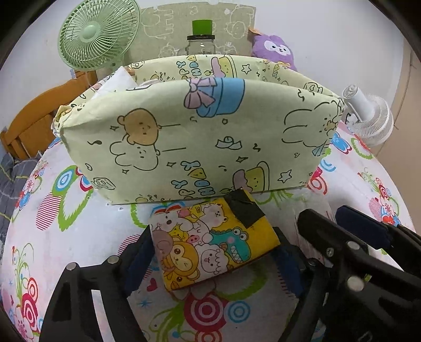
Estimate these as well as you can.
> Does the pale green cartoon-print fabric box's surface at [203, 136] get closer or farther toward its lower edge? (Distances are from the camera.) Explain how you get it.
Normal (right, down, forward): [0.14, 0.74, -0.66]
Result: farther
